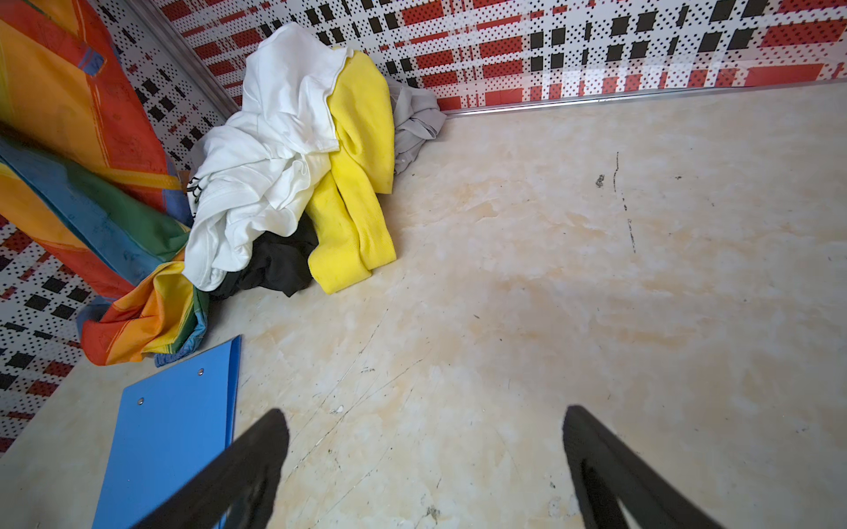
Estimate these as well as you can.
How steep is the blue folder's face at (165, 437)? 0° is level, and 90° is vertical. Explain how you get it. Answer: Normal (right, down, forward): [-0.29, -0.52, -0.80]
Up: [-0.29, -0.53, -0.80]
Result: 1°.
